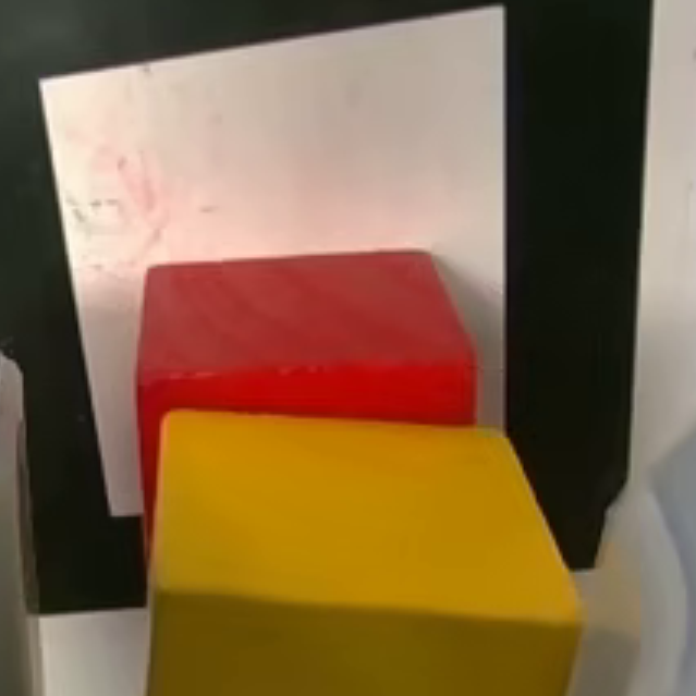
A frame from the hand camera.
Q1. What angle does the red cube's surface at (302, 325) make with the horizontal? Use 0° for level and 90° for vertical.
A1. 90 degrees.

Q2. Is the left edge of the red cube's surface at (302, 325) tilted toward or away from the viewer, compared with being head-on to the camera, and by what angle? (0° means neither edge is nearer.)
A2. Away by 2 degrees.

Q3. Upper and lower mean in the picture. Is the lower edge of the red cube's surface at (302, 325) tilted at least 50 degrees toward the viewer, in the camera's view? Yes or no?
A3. Yes.

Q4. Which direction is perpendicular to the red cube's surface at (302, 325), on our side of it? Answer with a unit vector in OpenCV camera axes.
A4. (0.01, -0.92, -0.40)

